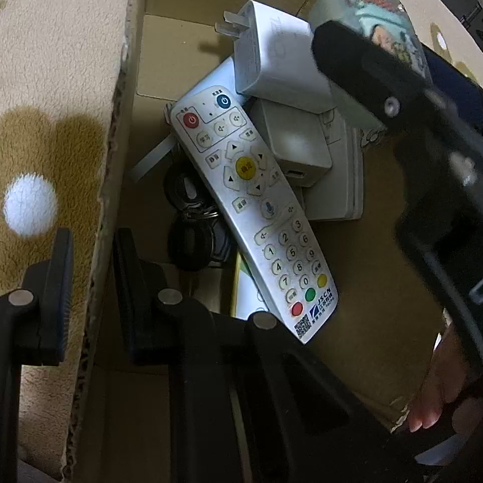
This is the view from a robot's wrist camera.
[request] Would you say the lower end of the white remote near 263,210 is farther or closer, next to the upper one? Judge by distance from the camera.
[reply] farther
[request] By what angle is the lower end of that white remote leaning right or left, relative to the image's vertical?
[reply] 27° right
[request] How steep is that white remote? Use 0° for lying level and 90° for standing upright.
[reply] 8°
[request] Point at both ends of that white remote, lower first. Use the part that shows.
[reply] 317,336 and 191,90
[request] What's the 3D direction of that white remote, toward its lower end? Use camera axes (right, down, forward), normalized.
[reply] x=0.47, y=0.85, z=0.26
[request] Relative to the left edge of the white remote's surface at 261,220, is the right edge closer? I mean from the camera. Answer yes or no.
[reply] no
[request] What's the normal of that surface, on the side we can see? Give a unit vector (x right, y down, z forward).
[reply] x=0.55, y=-0.05, z=-0.83
